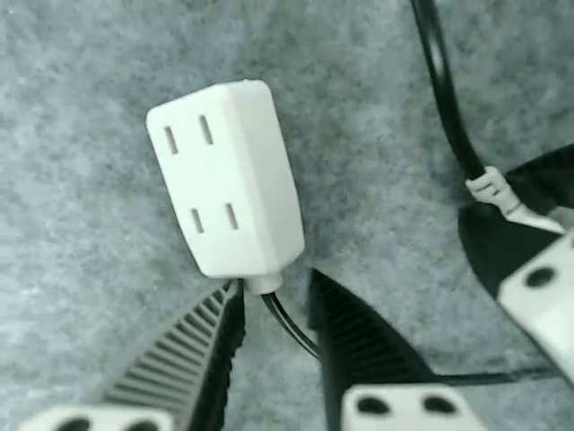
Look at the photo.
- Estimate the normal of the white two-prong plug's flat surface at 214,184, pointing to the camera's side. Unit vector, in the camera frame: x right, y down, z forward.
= x=-0.48, y=0.29, z=-0.83
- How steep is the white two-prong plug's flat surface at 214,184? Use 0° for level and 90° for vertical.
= 33°
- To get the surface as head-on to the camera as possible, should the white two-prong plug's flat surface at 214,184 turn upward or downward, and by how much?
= turn it 17° upward
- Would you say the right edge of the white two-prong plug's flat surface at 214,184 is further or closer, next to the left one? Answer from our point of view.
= closer
